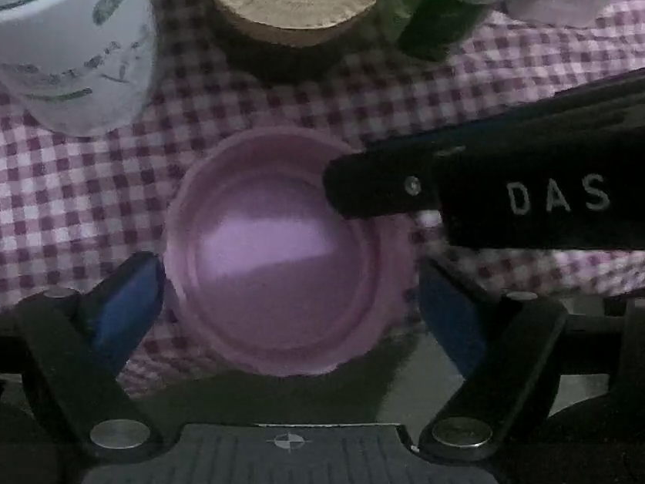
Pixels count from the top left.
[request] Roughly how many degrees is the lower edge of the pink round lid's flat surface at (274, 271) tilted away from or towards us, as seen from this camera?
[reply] 9° towards us.
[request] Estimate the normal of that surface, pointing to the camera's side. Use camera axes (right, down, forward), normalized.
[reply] [0.11, -0.21, -0.97]
